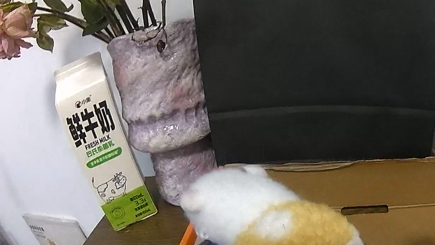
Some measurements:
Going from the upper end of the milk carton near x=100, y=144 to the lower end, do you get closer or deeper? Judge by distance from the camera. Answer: deeper
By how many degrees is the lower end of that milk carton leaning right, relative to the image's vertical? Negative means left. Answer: 22
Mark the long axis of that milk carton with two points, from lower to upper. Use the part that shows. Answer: x=139, y=223 and x=73, y=61
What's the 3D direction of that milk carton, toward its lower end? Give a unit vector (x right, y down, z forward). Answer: x=0.25, y=0.92, z=0.29
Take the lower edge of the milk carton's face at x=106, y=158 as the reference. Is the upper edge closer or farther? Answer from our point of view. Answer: closer
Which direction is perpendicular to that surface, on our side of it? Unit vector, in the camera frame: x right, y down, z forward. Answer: x=0.34, y=0.21, z=-0.91
